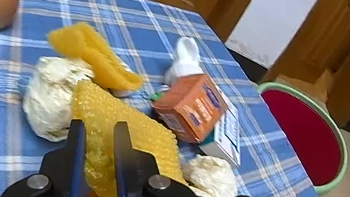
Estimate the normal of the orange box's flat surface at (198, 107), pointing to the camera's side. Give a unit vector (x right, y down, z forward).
[0.53, -0.02, -0.85]
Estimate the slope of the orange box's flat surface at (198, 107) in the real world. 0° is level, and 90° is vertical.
39°
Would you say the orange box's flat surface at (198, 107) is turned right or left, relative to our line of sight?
right
